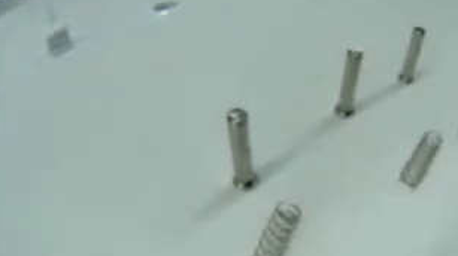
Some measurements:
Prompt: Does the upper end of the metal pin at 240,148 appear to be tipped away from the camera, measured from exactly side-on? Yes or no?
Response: no

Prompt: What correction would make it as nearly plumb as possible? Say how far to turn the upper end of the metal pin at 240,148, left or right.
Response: 0°

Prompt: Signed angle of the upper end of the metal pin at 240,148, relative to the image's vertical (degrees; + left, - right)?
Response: 7

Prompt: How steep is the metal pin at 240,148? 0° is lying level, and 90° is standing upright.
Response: 90°

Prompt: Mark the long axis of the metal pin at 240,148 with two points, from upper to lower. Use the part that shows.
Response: 236,109 and 246,188

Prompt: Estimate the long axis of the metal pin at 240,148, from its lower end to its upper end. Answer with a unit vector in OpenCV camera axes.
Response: x=-0.11, y=-0.73, z=-0.67

